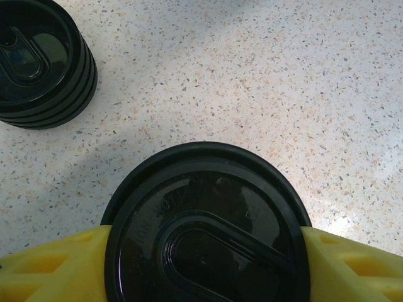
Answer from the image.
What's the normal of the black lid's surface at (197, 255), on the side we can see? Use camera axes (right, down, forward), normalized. x=0.04, y=-0.23, z=-0.97
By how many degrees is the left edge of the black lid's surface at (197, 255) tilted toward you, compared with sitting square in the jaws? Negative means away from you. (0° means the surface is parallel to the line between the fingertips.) 3
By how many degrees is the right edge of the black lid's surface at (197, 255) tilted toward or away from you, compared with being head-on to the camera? 1 deg away.
